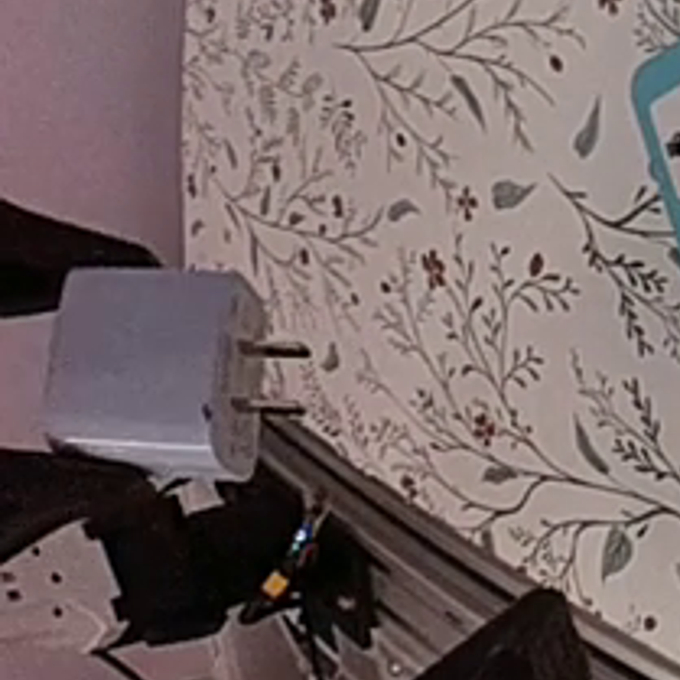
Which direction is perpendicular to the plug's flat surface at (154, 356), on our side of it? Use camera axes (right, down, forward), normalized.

[-0.32, -0.36, -0.88]

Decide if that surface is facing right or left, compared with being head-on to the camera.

left

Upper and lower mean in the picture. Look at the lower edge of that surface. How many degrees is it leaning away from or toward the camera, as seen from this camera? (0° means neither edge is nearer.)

toward the camera by 23°

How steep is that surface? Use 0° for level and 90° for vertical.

53°

